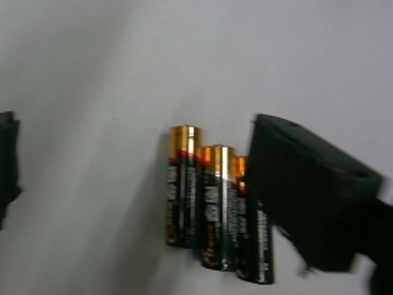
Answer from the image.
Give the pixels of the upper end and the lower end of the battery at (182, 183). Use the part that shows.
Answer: (184, 125) and (180, 246)
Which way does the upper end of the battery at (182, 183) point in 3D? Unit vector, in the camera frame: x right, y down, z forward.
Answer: x=0.04, y=-0.99, z=0.15
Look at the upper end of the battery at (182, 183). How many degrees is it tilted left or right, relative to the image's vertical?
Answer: 2 deg right
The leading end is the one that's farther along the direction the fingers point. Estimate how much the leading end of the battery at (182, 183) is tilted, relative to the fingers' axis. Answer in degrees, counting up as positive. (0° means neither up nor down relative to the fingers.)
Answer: 60
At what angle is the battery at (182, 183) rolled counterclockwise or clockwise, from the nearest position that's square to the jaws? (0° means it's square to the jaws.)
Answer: 6 deg clockwise
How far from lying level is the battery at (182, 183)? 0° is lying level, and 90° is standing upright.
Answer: 2 deg
